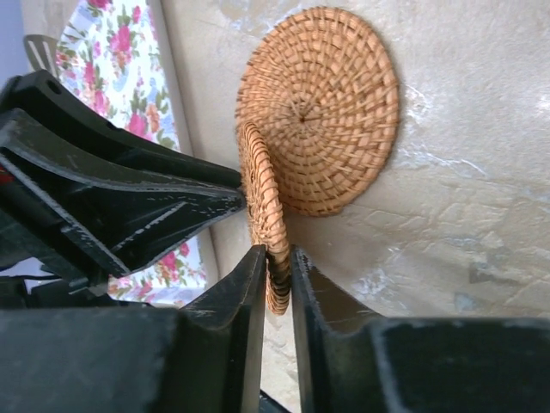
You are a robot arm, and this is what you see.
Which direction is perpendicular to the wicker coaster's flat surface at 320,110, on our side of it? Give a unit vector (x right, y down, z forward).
x=-0.67, y=0.11, z=-0.74
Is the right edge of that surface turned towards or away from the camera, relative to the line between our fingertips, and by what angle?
towards by 41 deg
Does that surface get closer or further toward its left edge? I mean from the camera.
further
